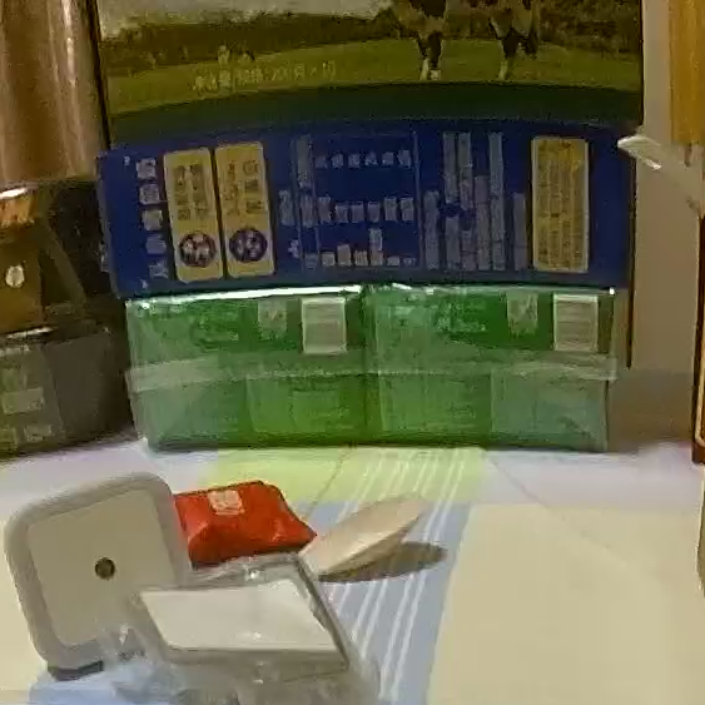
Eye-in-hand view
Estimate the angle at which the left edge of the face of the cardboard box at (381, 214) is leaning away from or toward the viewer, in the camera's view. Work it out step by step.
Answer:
Normal (right, down, forward): x=-0.16, y=0.24, z=-0.96
Result: 8 deg away
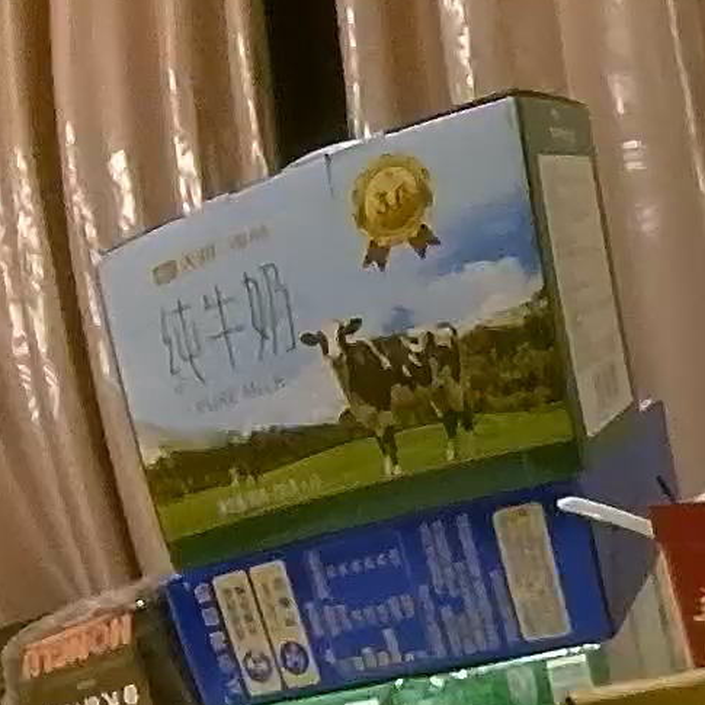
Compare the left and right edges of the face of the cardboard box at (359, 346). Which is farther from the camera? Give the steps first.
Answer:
Normal (right, down, forward): x=-0.46, y=0.16, z=-0.87
Result: Left
